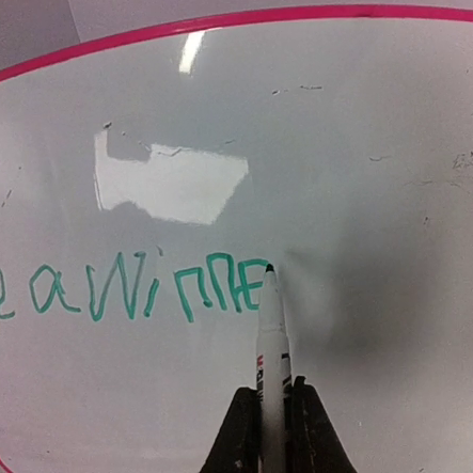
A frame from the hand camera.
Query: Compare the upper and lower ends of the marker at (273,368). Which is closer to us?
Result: Lower
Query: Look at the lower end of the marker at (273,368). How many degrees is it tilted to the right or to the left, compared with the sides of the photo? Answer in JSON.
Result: {"direction": "right", "degrees": 1}
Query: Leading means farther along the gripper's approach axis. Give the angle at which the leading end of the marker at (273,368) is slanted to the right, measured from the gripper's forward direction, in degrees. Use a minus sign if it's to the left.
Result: -1
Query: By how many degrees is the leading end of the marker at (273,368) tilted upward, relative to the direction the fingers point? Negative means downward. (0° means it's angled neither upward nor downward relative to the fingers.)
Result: -6
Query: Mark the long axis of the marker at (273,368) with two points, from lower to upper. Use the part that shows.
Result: (276,472) and (271,264)
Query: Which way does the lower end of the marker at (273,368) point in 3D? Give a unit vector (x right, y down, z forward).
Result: x=-0.08, y=0.40, z=-0.91
